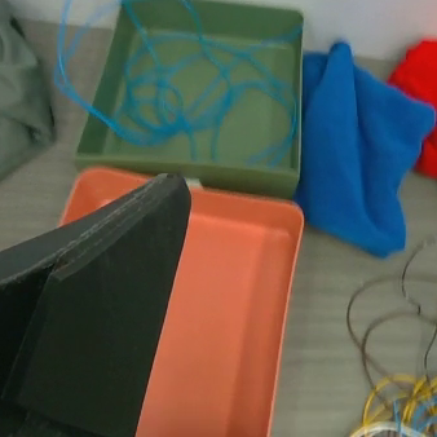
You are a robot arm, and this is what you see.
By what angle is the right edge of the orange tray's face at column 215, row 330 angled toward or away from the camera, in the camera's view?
3° toward the camera

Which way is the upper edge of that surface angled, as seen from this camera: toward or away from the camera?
away from the camera

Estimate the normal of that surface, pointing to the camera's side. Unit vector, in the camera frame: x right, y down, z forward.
(-0.05, -0.35, -0.94)

